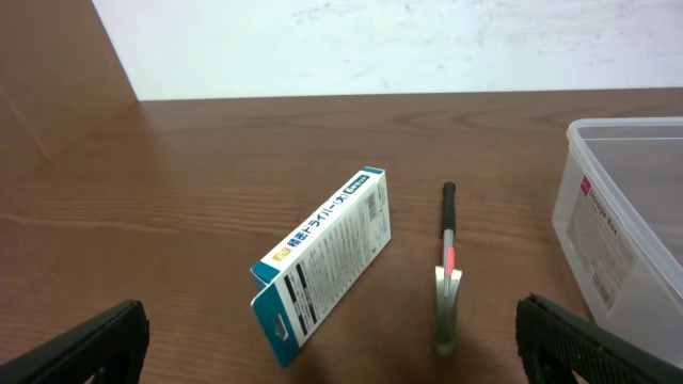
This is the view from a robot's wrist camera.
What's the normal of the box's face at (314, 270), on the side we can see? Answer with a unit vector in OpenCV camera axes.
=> (0.79, 0.25, -0.55)
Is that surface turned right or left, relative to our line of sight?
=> right
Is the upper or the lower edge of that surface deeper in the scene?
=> lower
